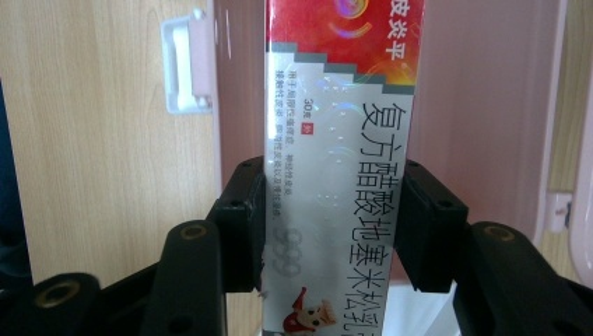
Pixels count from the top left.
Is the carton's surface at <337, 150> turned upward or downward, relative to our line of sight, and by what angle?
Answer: 10 degrees downward
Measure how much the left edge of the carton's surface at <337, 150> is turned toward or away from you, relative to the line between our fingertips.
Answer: 4 degrees away from me
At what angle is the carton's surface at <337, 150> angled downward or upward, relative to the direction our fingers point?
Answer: 4 degrees upward
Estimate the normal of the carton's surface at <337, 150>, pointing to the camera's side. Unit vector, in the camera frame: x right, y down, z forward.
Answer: [-0.07, 0.24, -0.97]
